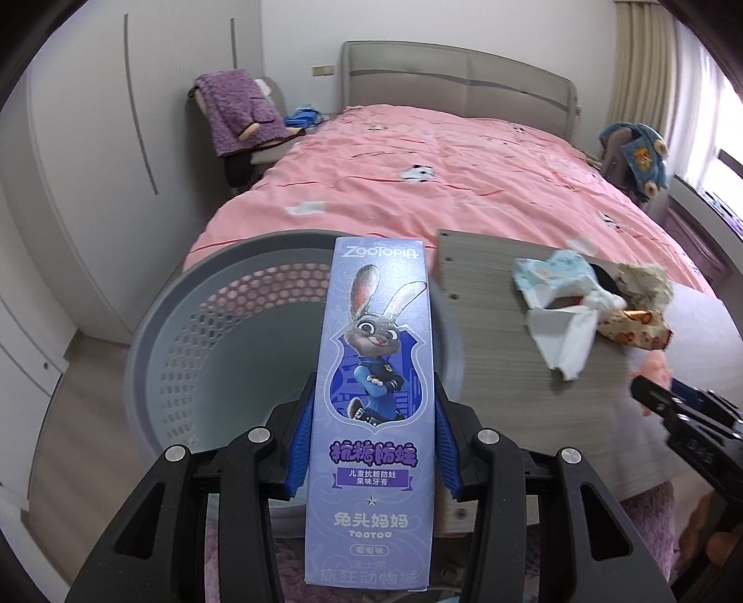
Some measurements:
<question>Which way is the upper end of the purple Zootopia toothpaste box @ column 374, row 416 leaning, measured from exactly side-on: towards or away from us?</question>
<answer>away</answer>
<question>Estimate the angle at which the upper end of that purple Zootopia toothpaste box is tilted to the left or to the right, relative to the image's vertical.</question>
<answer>2 degrees right</answer>
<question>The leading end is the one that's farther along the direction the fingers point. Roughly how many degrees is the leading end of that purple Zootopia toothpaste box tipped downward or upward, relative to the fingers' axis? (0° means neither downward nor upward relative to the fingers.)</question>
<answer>45 degrees up</answer>
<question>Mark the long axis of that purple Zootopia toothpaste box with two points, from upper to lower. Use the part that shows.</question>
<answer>column 378, row 238 and column 368, row 590</answer>
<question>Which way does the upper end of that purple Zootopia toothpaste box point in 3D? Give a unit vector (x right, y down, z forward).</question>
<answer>(0.03, -0.84, 0.55)</answer>
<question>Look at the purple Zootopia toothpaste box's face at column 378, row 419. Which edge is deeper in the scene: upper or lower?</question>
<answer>upper</answer>
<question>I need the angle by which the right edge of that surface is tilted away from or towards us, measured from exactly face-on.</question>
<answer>1 degree away</answer>
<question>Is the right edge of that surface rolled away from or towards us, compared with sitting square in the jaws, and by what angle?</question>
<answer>0 degrees</answer>
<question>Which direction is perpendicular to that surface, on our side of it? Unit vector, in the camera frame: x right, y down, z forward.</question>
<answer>(0.00, -0.54, -0.84)</answer>
